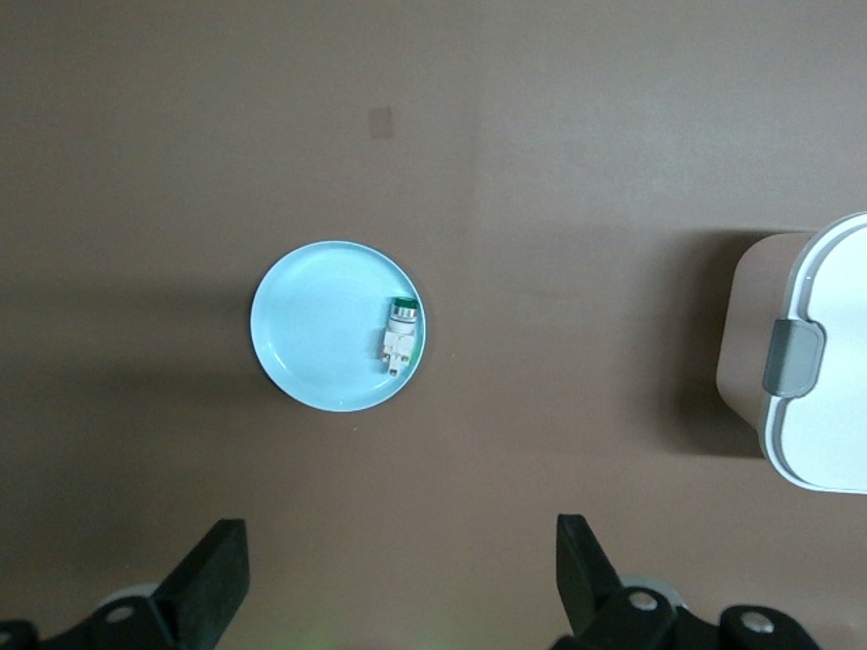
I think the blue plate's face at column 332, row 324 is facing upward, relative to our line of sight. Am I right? no
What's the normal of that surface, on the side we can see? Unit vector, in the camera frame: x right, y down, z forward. x=0.01, y=0.20, z=-0.98
